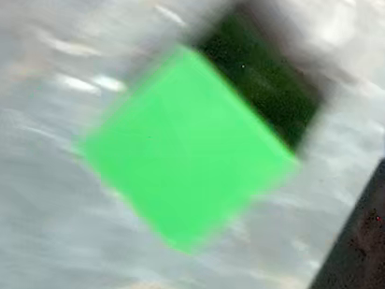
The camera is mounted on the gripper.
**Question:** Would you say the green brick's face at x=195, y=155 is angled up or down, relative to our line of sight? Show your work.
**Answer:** Normal (right, down, forward): [-0.47, 0.58, -0.66]
Result: down

